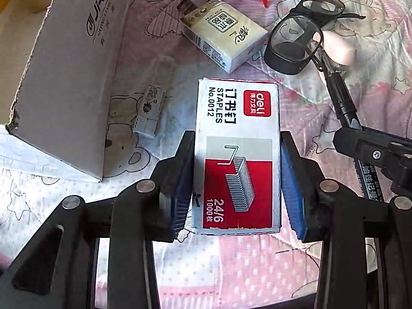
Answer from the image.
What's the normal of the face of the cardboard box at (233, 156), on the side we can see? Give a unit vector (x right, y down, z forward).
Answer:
x=0.02, y=-0.14, z=-0.99
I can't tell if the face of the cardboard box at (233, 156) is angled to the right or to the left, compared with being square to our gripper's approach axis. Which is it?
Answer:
Right
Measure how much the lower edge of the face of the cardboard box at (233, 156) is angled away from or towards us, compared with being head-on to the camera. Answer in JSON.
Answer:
{"direction": "towards", "degrees": 8}
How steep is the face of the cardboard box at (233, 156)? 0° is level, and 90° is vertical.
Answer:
6 degrees
